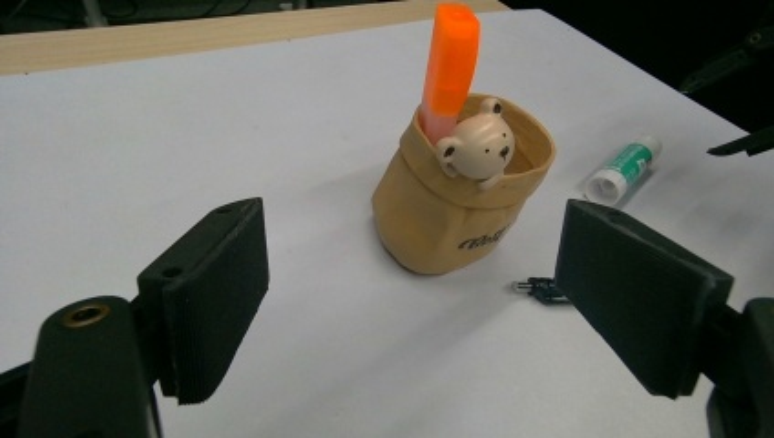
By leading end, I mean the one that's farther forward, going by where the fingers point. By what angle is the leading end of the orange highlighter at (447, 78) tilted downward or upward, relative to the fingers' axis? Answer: 61 deg downward
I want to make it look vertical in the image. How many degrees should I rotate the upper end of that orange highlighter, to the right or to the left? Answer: turn it 13 deg to the left
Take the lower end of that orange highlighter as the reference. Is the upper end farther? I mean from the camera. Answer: no
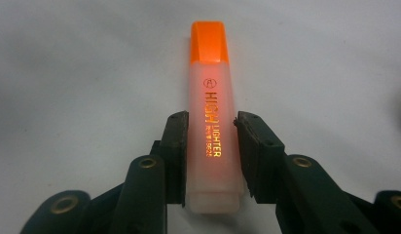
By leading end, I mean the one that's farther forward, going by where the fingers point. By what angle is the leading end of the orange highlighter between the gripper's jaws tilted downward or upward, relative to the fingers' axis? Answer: 41 deg upward
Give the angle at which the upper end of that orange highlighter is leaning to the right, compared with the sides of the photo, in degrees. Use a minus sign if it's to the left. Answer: -2
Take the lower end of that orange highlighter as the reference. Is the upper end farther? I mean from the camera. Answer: yes
